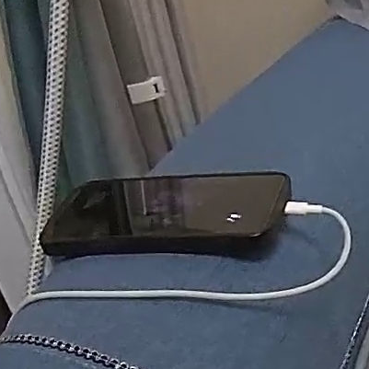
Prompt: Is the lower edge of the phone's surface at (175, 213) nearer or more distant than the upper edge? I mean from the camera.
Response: Nearer

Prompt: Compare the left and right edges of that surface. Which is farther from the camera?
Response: The left edge

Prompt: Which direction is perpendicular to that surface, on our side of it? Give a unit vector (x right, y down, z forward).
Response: x=-0.20, y=-0.86, z=-0.47

